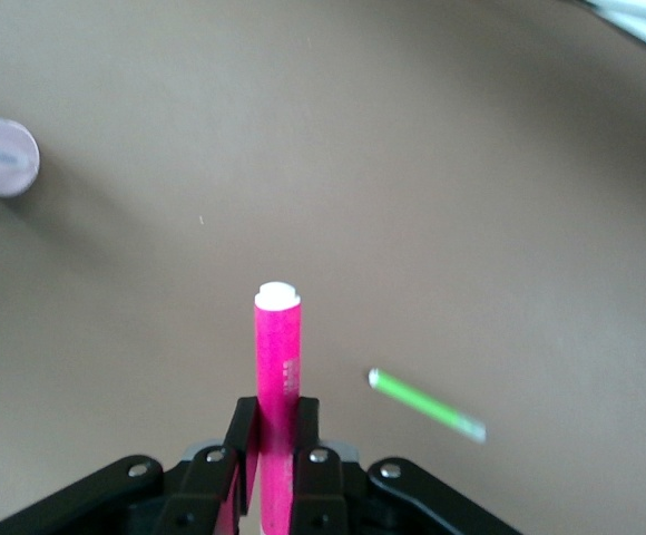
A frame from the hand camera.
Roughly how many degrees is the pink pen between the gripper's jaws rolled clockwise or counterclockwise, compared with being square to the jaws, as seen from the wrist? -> 3° clockwise
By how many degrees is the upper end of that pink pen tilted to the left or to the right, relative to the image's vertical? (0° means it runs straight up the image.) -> 1° to the right
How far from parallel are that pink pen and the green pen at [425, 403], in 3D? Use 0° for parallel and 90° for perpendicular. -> 65°
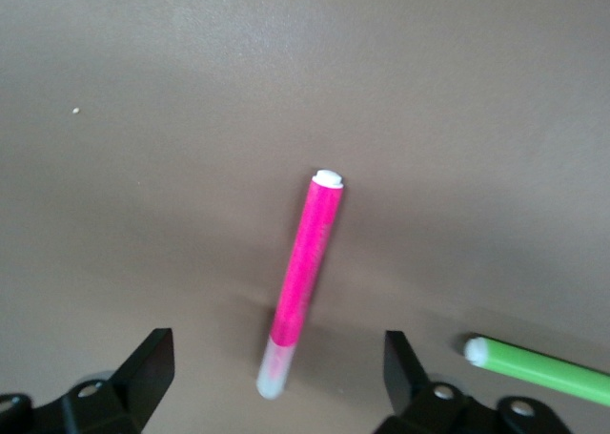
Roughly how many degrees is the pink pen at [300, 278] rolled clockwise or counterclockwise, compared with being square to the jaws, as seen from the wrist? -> 15° clockwise
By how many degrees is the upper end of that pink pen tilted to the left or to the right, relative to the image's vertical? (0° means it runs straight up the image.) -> 16° to the right
